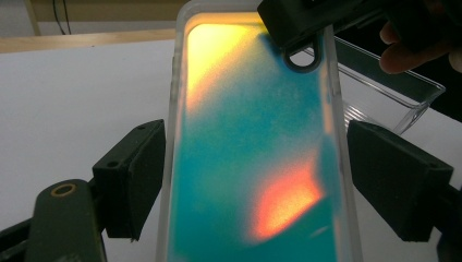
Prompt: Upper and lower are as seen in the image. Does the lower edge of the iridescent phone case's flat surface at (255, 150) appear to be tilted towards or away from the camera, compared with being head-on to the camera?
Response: towards

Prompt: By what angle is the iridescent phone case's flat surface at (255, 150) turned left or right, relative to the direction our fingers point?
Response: 2 deg left

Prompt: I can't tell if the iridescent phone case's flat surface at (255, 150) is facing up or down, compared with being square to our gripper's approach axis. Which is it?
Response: up

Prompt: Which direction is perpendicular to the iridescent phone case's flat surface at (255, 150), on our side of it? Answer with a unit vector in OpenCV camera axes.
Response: x=-0.03, y=-0.34, z=-0.94

